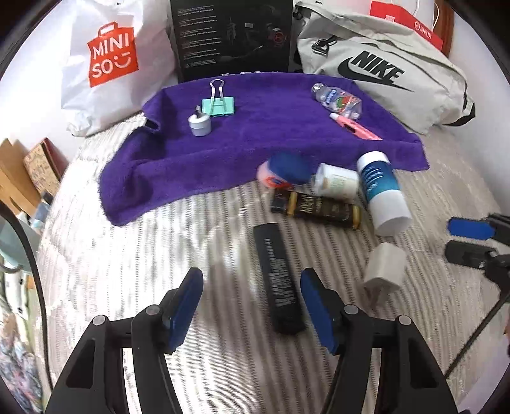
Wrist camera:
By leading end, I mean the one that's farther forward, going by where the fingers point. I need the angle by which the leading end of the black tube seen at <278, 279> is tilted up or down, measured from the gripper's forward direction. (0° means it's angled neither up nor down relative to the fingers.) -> up by 42 degrees
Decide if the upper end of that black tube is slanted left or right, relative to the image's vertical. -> left
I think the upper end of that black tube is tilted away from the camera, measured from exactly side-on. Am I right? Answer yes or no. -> yes
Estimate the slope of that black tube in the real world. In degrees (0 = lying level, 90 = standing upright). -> 2 degrees
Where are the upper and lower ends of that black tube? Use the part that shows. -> <267, 223> and <289, 336>
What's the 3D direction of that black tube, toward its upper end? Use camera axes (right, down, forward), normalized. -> x=-0.15, y=-0.79, z=0.59
